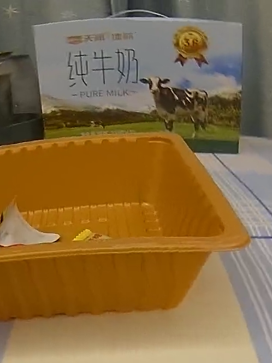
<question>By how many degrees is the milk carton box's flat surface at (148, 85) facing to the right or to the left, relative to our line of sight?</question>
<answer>6° to the right</answer>
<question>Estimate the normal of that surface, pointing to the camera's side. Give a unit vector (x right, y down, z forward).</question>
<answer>[0.07, 0.29, -0.95]</answer>
